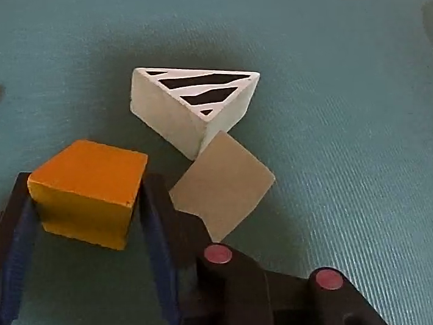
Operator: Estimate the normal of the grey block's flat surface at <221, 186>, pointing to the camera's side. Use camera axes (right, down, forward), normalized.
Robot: (-0.06, 0.00, -1.00)
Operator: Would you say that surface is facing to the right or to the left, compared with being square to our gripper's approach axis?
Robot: Left.
